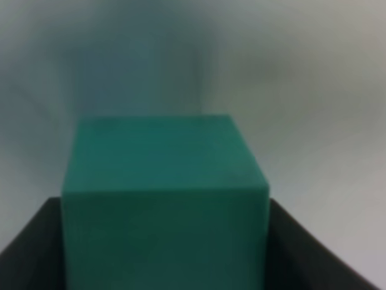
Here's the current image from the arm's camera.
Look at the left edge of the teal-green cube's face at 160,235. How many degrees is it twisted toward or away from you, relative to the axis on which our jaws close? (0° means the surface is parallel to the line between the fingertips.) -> 8 degrees toward
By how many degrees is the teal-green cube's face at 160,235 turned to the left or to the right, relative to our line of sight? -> 10 degrees right
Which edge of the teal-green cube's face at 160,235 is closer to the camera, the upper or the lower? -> Upper
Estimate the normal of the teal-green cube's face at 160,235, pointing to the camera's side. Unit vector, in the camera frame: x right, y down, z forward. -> x=0.22, y=0.27, z=-0.94
